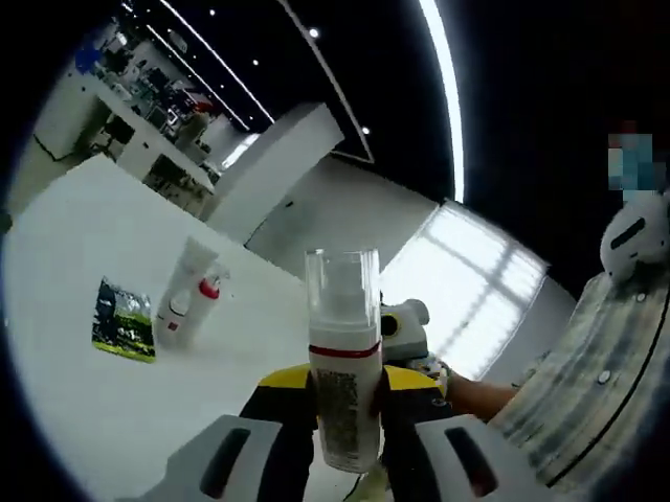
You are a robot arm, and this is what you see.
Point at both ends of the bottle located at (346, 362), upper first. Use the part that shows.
(342, 249) and (350, 472)
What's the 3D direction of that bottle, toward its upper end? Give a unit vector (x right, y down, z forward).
x=-0.03, y=-1.00, z=0.05
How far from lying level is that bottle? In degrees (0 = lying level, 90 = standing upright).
47°
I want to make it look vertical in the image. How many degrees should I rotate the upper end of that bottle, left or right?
turn it right by 2°
